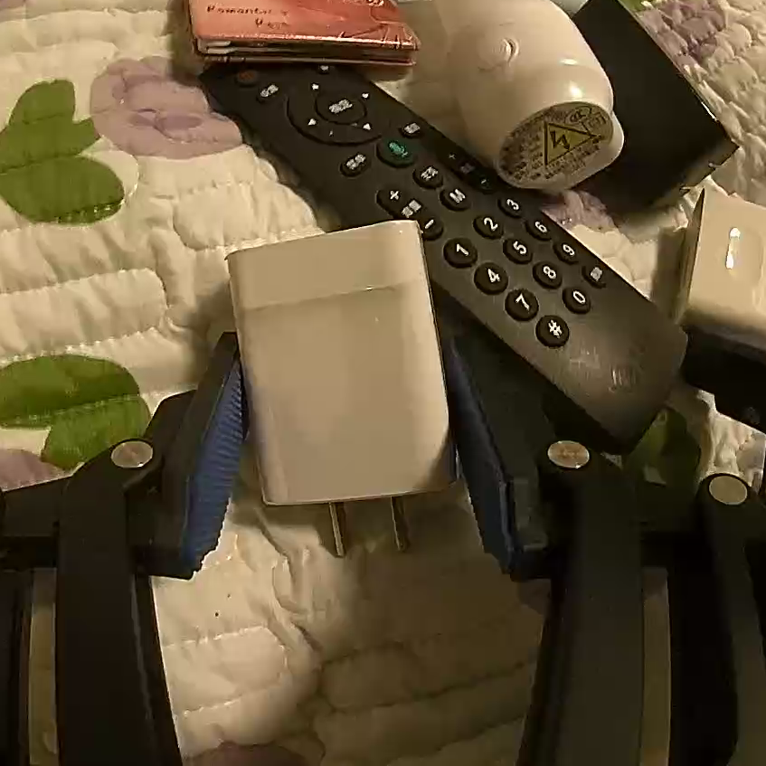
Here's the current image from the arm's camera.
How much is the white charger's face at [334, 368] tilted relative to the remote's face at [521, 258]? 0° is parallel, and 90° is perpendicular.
27°
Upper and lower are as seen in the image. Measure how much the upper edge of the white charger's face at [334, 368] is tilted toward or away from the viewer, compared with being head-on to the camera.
3° toward
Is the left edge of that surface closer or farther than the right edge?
farther
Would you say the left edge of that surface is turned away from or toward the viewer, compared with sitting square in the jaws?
away
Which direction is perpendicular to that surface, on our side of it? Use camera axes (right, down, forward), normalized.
[-0.13, 0.09, -0.99]
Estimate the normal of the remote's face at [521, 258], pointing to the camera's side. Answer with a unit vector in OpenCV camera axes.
[0.13, -0.30, -0.94]
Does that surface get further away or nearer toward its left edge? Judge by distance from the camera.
nearer
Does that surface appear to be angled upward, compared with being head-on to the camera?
yes
